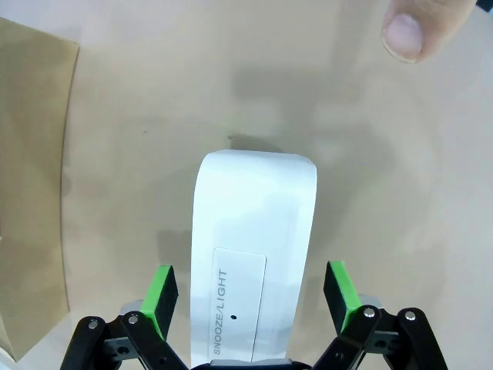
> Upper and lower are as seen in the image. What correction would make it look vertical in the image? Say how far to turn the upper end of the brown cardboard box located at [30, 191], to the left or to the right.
turn it left by 1 degree
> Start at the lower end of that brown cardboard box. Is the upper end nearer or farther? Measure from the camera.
nearer
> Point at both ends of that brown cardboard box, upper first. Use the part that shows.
[57, 26] and [51, 356]
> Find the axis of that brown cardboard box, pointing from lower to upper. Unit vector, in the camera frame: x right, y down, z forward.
(0.19, -0.97, -0.15)
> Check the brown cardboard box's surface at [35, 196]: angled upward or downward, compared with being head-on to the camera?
down
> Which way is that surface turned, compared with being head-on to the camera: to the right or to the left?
right
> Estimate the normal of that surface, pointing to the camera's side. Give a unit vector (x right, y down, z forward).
(0.98, 0.20, -0.06)
